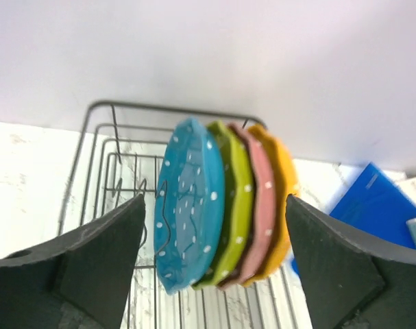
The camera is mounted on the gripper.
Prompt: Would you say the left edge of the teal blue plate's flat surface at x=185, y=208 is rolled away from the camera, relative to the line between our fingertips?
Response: Yep.

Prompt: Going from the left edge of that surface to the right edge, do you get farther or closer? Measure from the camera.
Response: Closer.

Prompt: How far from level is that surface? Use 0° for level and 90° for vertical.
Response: 81 degrees.

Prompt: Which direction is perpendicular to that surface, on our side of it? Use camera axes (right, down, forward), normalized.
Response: x=-0.91, y=-0.11, z=-0.39

